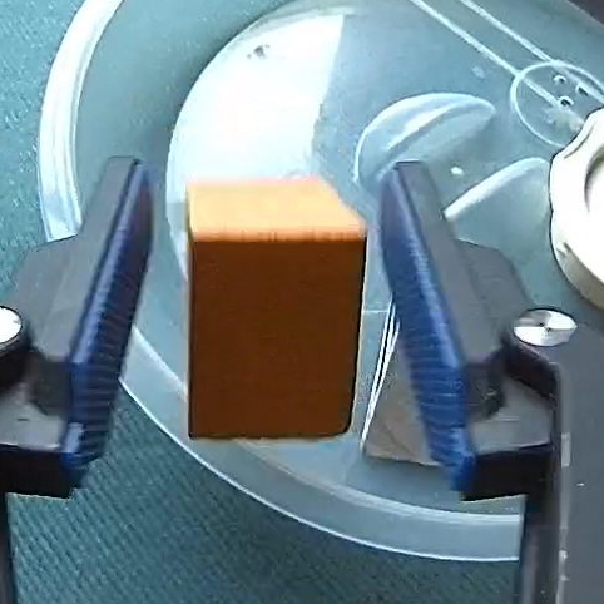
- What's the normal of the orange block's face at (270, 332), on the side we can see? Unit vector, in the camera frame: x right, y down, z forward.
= [0.12, 0.43, -0.89]
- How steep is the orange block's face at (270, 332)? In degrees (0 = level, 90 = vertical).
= 49 deg
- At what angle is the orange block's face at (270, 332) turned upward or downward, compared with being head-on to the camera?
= Downward by 28 deg
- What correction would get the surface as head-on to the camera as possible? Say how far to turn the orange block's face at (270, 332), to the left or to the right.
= Turn it to the left by 5 deg
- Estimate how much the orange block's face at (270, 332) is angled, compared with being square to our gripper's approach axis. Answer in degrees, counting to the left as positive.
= -3
